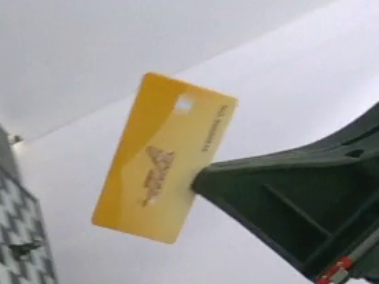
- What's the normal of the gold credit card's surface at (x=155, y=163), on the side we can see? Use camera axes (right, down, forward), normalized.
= (0.32, 0.18, -0.93)
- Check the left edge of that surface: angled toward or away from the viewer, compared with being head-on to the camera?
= Toward.
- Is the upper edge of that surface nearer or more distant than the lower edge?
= Nearer.
